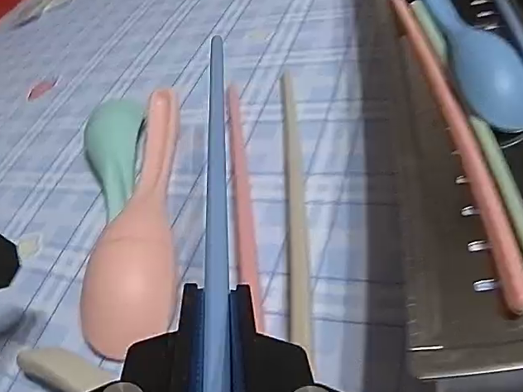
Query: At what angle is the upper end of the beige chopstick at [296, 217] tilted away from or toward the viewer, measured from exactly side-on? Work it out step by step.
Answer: Ends: upper [285, 71]; lower [302, 363]
Axis, lower to upper (right, down, forward): (0.01, -0.68, 0.73)
Result: 50 degrees away
